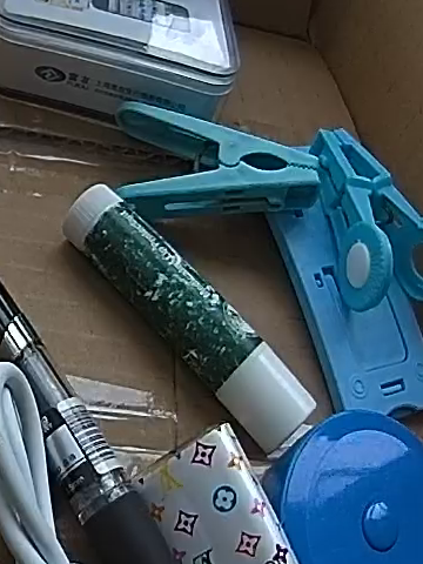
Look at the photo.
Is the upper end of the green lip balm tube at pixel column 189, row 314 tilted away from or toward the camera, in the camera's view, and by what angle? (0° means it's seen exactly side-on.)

Away by 10°.

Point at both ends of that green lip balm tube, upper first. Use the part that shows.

column 77, row 200 and column 294, row 434

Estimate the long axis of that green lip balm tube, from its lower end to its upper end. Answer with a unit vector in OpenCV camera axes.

(-0.71, -0.68, 0.16)

